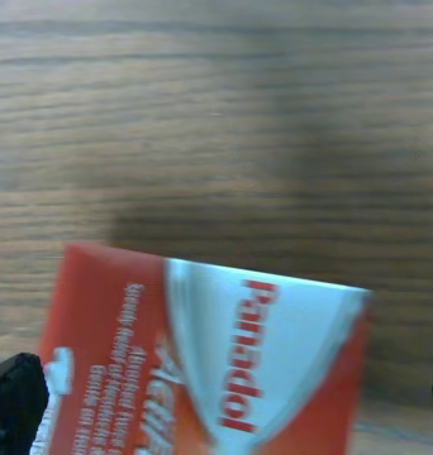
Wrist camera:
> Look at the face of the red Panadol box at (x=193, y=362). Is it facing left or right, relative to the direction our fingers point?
Left.
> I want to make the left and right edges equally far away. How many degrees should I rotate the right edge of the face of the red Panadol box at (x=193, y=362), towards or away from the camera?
Turn it away from the camera by 13°.
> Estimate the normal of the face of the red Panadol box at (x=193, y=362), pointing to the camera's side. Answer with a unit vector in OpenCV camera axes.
(-0.17, -0.23, -0.96)
